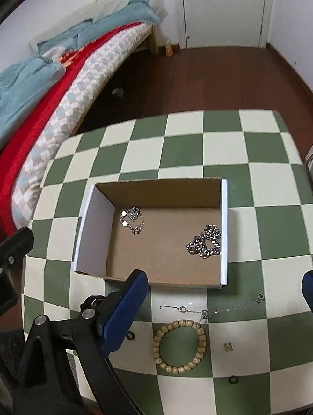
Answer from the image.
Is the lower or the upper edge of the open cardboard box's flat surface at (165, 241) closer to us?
Lower
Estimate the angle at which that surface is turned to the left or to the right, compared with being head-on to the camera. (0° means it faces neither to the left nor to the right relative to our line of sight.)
15 degrees left
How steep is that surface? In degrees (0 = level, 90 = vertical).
1 degree
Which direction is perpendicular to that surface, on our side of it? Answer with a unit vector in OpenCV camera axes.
(-0.28, -0.42, -0.86)
